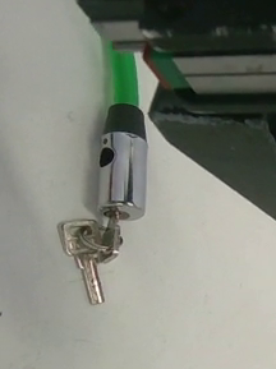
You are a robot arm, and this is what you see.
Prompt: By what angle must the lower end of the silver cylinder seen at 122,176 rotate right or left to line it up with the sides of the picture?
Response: 0 deg

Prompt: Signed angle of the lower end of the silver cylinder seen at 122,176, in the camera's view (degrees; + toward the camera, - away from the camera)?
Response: 23

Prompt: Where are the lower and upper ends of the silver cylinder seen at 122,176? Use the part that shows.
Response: 122,220 and 122,131

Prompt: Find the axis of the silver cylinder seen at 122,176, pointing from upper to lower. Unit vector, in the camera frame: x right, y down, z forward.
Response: x=-0.02, y=0.93, z=-0.37

